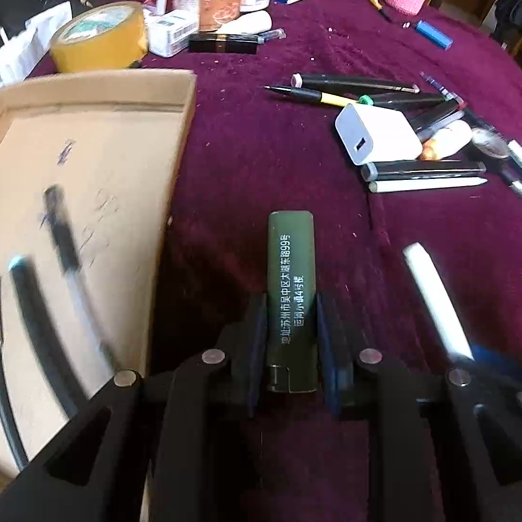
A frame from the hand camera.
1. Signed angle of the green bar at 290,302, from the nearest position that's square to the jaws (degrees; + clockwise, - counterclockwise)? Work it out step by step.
Ends: upper 288,210; lower 292,393
Axis, lower to upper (right, down, forward): x=0.02, y=-0.95, z=0.32
Fingers: x=0.09, y=-0.39, z=0.92
Result: -2
